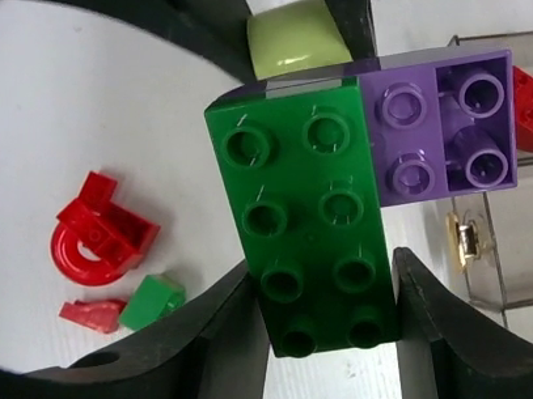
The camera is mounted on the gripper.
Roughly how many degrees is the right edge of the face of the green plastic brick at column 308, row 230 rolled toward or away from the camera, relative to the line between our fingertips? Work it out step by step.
Normal (right, down, forward): x=-0.14, y=0.39, z=-0.91
Line between the fingertips: x=0.99, y=-0.01, z=-0.17
Result: 0 degrees

